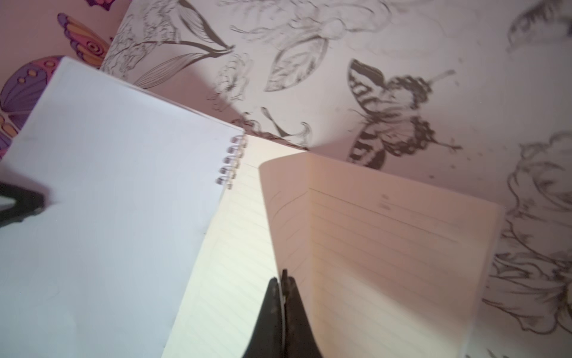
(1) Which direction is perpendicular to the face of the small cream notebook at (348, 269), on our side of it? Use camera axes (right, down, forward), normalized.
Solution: x=-0.36, y=-0.19, z=-0.91
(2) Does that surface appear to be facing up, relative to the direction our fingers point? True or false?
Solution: true
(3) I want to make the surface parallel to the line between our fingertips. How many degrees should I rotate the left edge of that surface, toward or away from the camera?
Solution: turn it 22° toward the camera
